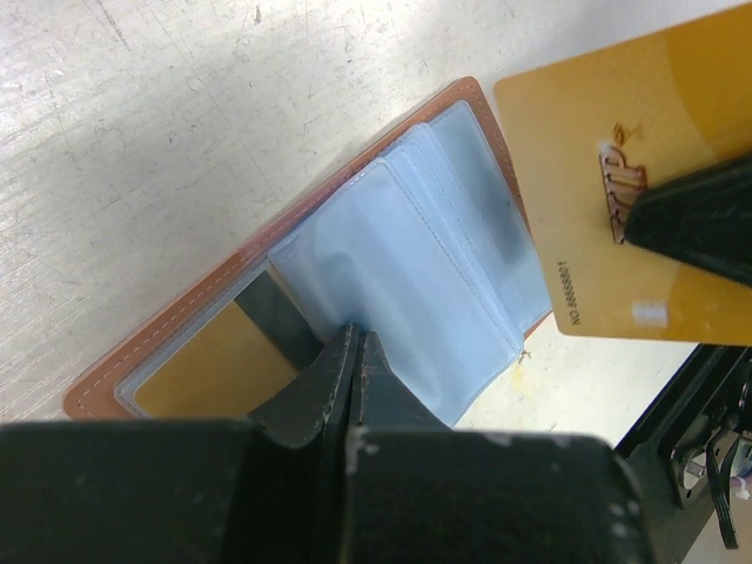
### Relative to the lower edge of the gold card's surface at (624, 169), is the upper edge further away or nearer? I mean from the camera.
nearer

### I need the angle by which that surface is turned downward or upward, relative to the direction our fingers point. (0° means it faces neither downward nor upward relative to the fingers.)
7° up

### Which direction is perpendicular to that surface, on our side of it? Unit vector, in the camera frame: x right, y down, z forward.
(-0.51, 0.59, -0.63)

